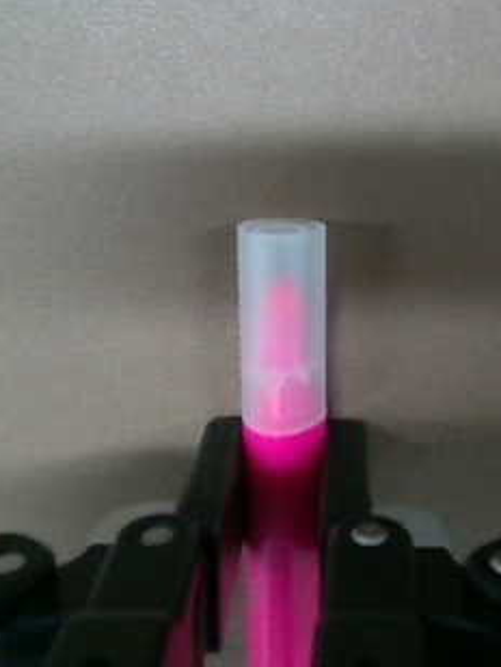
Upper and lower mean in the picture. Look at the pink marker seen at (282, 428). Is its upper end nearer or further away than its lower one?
nearer

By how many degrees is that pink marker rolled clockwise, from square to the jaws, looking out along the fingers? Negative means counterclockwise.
1

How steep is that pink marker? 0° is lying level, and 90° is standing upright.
3°

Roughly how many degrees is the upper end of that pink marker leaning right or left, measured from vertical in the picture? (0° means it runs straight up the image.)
0°

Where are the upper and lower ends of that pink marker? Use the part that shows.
(282, 221) and (282, 666)

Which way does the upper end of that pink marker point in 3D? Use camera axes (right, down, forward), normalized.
[-0.01, -0.96, -0.29]

